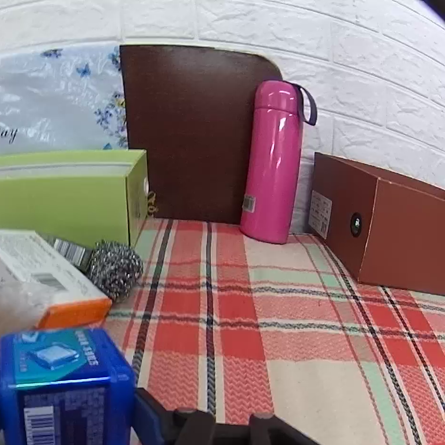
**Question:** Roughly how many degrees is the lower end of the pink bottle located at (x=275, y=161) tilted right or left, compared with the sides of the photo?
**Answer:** left by 7°

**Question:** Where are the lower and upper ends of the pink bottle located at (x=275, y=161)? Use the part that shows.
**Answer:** (x=262, y=241) and (x=282, y=80)

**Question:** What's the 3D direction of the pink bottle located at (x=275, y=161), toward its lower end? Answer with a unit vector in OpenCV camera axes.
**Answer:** (-0.20, 0.97, 0.11)

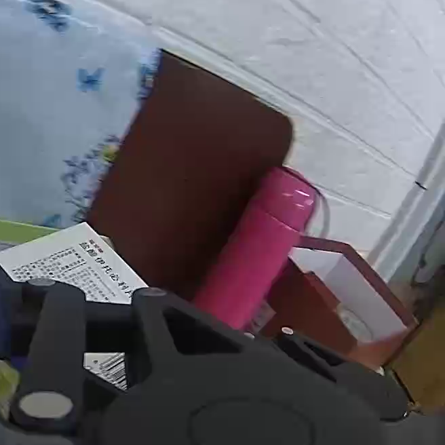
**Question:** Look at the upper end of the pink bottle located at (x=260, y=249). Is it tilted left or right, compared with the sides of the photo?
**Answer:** right

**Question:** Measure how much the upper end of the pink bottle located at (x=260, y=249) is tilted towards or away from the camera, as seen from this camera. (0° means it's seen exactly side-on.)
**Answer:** towards by 8°

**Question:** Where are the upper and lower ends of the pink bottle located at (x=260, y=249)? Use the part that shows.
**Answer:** (x=299, y=173) and (x=214, y=321)

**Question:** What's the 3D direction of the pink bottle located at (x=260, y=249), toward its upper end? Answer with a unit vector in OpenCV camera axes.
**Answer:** (0.50, -0.85, -0.13)

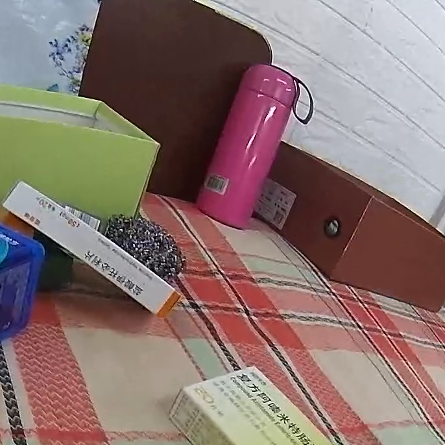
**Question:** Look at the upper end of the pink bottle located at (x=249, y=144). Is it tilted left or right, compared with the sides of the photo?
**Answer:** right

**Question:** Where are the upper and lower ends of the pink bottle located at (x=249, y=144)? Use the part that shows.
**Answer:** (x=277, y=67) and (x=220, y=222)

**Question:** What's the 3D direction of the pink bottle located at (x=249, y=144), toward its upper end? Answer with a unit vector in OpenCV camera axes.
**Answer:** (0.37, -0.93, -0.05)

